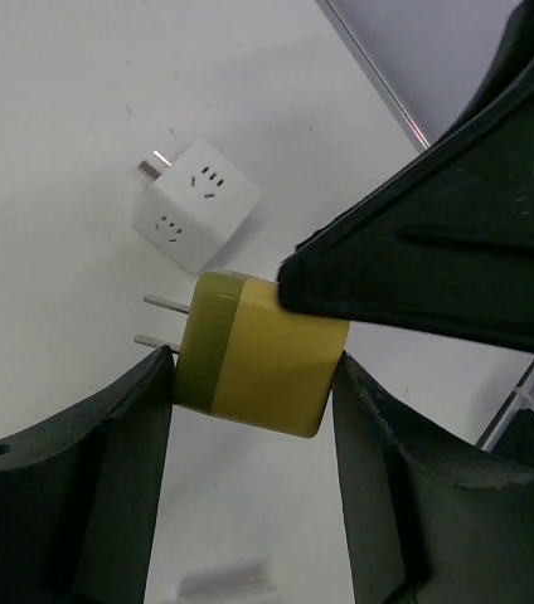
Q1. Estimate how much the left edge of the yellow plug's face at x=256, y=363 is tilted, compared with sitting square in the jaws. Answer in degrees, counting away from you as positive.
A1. 5

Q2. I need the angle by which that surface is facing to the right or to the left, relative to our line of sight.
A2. 8° left

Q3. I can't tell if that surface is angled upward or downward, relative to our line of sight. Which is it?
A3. down

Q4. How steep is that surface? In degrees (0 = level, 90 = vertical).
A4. 45°

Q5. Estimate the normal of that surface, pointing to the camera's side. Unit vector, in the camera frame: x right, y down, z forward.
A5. x=-0.12, y=0.14, z=-0.98

